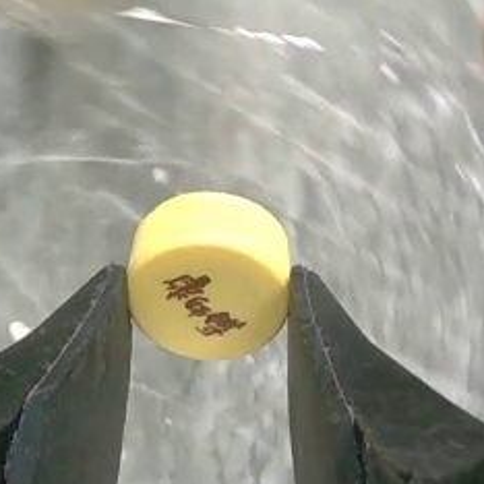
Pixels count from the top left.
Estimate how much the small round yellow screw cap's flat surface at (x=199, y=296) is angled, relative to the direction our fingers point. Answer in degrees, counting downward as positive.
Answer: -13
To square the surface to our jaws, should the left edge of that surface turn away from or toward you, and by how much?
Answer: Turn it 3° away from me
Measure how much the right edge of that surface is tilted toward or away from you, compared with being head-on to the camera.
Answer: 0°
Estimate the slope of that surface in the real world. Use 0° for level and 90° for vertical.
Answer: 45°
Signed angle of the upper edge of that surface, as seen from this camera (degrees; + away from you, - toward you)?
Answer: -45
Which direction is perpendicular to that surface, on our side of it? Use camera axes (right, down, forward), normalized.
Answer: (0.04, 0.66, -0.75)
